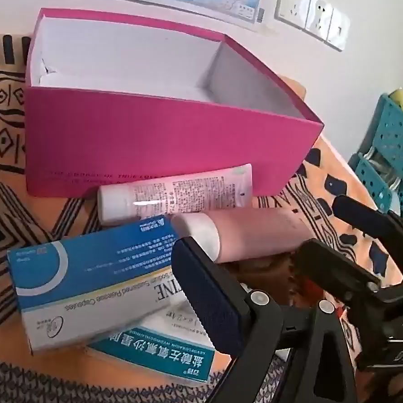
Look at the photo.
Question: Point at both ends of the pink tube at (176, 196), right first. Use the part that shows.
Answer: (253, 183) and (98, 207)

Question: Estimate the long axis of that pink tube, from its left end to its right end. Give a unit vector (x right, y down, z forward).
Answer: [0.85, -0.13, 0.51]

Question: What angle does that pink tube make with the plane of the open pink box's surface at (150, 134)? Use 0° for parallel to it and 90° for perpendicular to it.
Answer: 5 degrees.

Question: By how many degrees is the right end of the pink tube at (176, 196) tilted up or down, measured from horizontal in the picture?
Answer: 9 degrees up.

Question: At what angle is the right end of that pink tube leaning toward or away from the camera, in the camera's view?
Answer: 28 degrees away from the camera.

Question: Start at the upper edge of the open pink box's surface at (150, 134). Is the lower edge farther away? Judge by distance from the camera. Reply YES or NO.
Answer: YES

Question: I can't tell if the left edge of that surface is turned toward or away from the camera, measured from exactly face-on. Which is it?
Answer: Toward the camera.

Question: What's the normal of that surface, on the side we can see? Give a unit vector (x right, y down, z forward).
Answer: [0.33, 0.79, -0.52]

